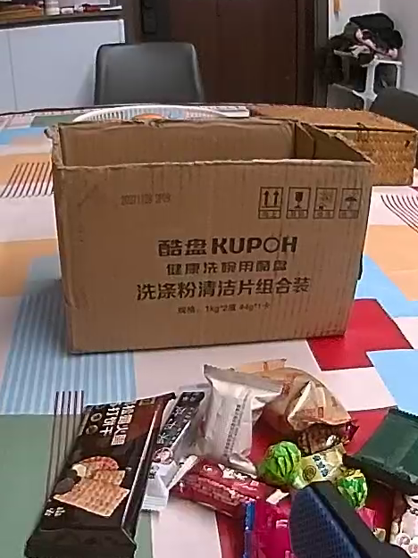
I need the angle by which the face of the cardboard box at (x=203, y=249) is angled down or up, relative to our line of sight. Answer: 26 degrees down.
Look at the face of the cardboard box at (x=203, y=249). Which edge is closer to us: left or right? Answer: Left.
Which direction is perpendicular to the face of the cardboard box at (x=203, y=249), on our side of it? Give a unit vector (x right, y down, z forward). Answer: x=0.22, y=0.48, z=-0.85
